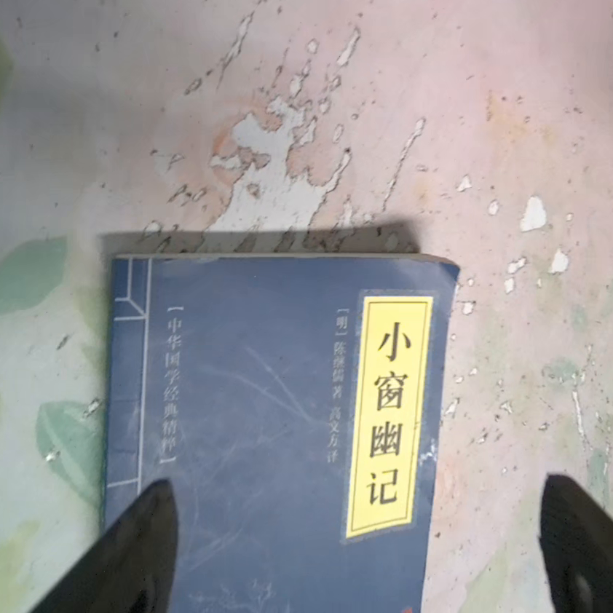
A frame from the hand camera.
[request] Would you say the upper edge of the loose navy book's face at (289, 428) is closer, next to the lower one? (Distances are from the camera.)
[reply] yes
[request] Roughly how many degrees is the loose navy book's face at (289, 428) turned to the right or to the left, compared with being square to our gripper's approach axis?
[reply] to the right by 28°
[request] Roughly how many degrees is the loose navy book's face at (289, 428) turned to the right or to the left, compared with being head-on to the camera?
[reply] to the right by 22°
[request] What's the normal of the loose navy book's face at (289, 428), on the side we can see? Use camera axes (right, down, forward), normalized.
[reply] (0.36, 0.26, -0.90)
